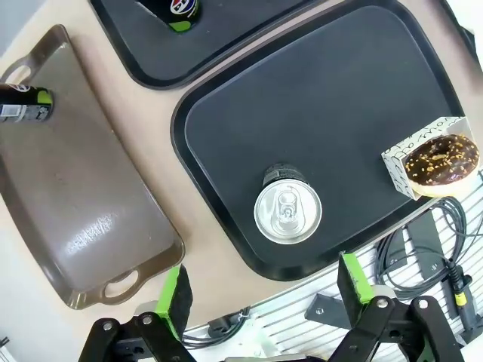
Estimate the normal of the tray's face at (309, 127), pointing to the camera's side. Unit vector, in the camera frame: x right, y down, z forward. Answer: [-0.11, 0.20, -0.97]
